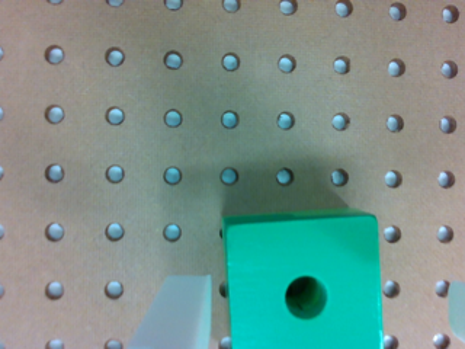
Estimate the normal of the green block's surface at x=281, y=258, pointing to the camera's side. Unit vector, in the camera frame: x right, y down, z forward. [0.07, 0.01, -1.00]
